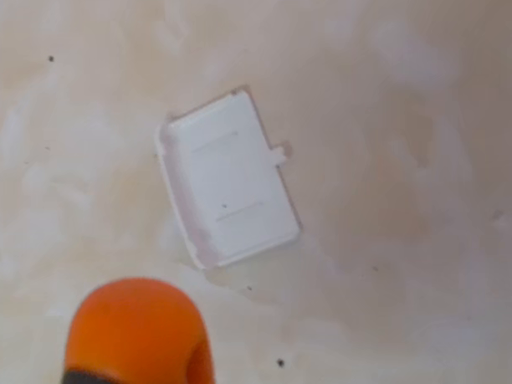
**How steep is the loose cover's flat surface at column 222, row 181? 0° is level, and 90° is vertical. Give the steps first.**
Normal (right, down, forward): [-0.29, -0.01, -0.96]
Up: [-0.27, -0.02, -0.96]
Result: 1 deg.

